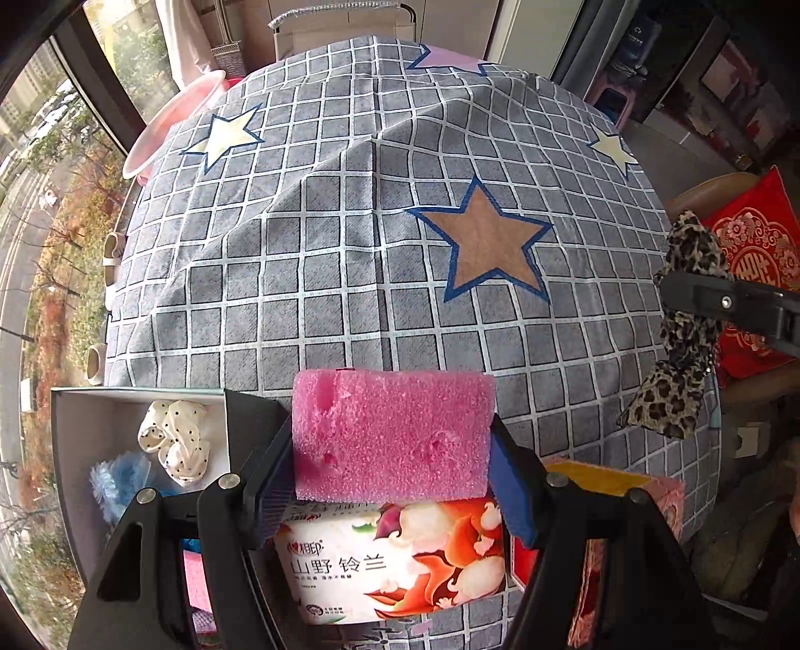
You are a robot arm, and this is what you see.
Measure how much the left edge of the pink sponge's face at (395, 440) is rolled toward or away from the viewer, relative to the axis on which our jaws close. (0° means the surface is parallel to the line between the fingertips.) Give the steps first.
Normal (right, down, forward): [0.11, -0.16, -0.98]
Line between the fingertips: [1.00, 0.01, 0.04]
Result: Toward by 4°
